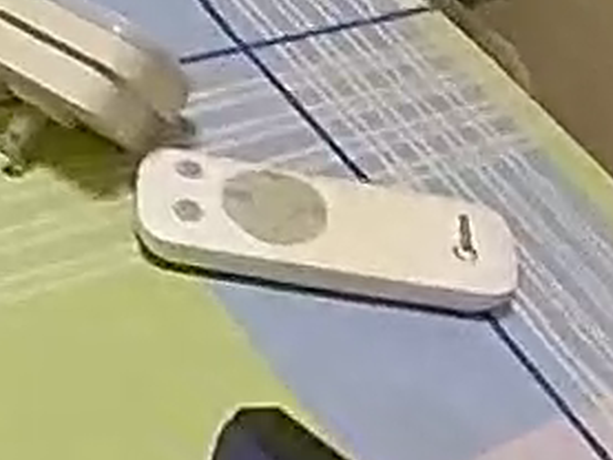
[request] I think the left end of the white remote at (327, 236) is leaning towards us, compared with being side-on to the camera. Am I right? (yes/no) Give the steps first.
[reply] Ends: left (130, 198); right (522, 272)
Axis, right to left (right, down, forward): [-0.96, -0.19, -0.20]
Result: Yes.
